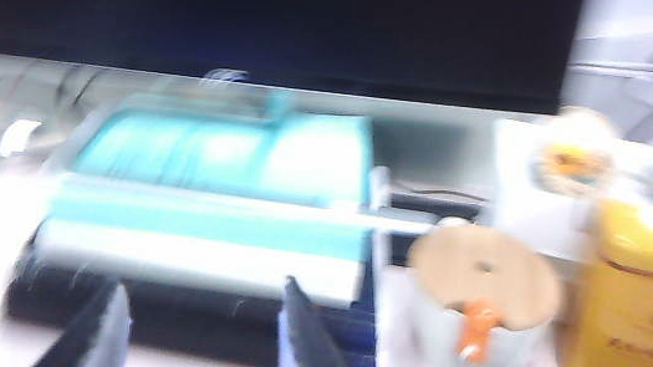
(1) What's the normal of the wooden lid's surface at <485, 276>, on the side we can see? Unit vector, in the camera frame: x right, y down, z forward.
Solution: (0.08, -0.79, -0.60)
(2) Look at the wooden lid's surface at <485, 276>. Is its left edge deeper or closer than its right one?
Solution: closer
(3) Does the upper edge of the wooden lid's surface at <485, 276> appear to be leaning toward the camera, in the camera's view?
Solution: no
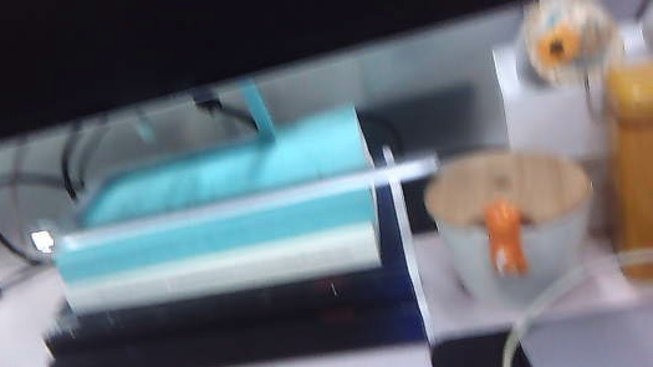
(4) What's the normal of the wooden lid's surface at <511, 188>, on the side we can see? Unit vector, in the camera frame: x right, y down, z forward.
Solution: (-0.24, -0.84, -0.49)
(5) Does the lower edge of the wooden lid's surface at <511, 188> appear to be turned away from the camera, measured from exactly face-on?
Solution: no
